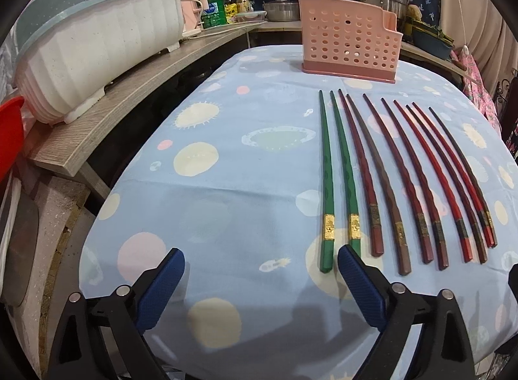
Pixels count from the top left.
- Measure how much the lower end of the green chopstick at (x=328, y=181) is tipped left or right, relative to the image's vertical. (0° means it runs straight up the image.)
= Right by 2°.
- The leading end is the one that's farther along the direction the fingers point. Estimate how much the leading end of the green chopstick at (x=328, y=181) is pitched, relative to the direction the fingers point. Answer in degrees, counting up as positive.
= 39
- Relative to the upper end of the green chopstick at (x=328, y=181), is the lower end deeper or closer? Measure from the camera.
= Closer.
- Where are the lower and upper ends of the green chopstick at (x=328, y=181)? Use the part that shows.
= (x=326, y=273) and (x=319, y=90)
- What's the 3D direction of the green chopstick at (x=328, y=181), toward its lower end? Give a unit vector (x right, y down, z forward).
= [-0.19, 0.79, -0.58]
